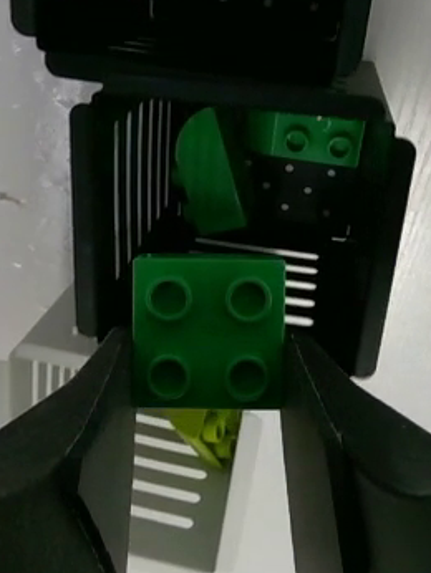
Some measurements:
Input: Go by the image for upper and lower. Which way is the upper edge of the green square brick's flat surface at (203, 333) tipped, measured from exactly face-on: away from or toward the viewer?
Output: Toward.
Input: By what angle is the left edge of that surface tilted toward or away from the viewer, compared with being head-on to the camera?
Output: Away by 5 deg.
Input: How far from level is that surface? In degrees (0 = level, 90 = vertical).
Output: 23 deg.
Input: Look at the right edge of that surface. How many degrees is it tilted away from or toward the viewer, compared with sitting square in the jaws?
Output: Toward by 3 deg.
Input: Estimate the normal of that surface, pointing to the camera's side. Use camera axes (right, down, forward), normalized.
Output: (-0.06, 0.08, -0.99)
